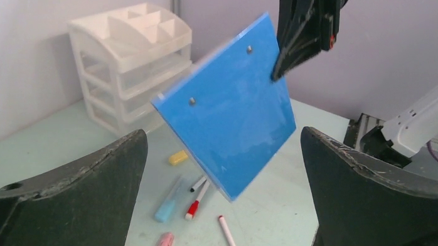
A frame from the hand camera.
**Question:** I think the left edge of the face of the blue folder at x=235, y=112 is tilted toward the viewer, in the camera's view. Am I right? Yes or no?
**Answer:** yes

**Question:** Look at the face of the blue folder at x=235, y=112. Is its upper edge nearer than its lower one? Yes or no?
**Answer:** yes

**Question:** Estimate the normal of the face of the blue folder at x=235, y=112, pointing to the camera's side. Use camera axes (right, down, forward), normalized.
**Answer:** x=0.58, y=0.42, z=-0.70

